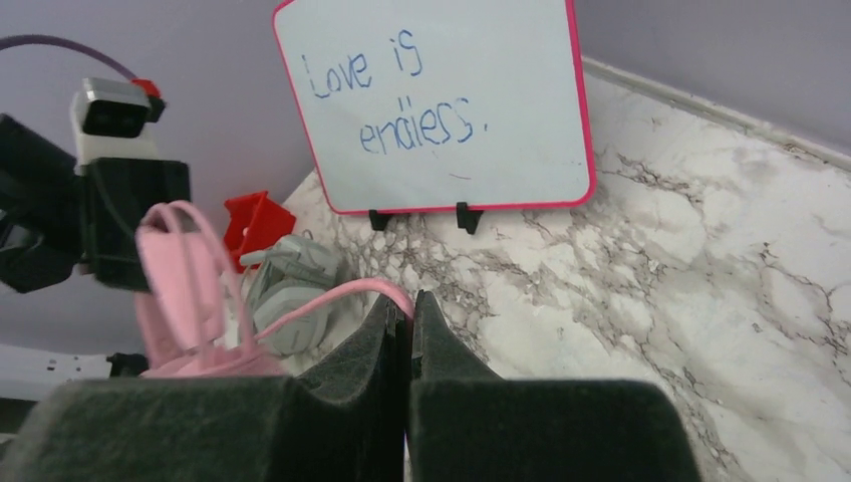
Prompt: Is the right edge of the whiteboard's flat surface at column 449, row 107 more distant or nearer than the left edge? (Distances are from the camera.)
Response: nearer

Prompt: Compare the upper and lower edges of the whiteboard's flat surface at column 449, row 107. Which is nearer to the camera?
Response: upper

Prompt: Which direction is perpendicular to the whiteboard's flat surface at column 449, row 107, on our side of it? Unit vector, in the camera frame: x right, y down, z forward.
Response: x=-0.62, y=0.37, z=-0.69

